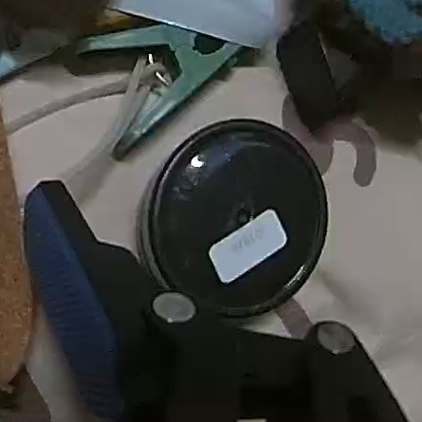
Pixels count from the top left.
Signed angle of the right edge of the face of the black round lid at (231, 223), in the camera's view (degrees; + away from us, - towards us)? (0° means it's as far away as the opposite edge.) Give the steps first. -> Normal (right, down, forward): [0.27, -0.10, -0.96]
Result: 18
